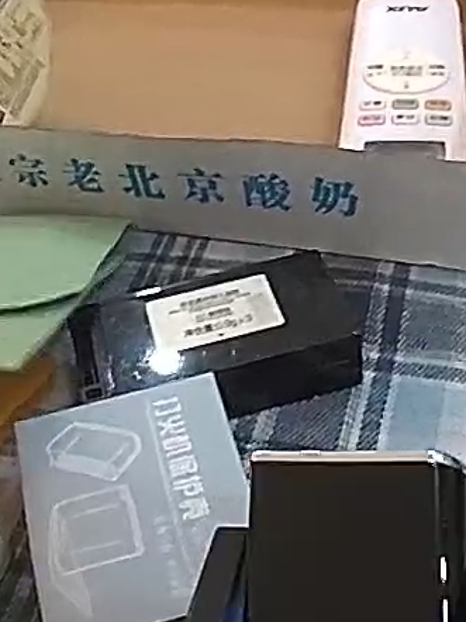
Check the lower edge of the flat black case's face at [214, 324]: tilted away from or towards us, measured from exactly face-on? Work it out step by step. Normal (right, down, forward): [-0.09, -0.71, -0.70]
Result: Towards.
